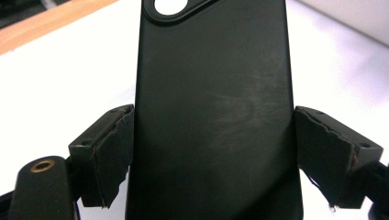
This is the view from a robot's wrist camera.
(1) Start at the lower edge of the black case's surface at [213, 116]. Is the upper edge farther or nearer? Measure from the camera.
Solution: Farther.
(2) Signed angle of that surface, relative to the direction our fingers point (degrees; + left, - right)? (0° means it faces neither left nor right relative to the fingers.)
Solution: 1
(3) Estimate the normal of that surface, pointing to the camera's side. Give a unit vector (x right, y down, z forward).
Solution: x=-0.02, y=-0.18, z=-0.98
